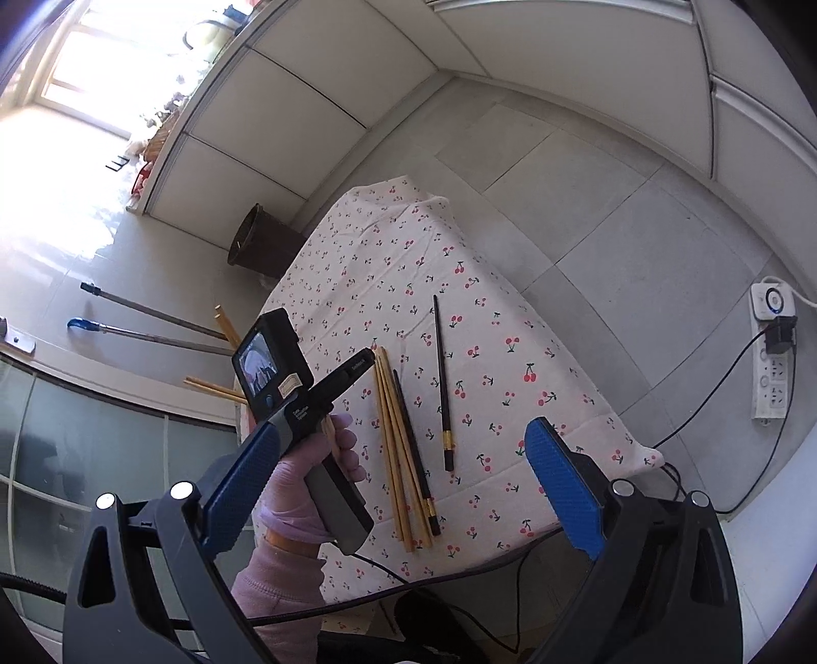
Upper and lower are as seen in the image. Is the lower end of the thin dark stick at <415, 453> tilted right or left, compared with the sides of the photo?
Right.
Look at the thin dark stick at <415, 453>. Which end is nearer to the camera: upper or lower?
Lower.
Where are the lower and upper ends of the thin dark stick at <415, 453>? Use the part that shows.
<437, 536> and <393, 369>
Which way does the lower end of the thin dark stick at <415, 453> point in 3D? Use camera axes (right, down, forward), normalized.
[0.24, 0.79, -0.56]
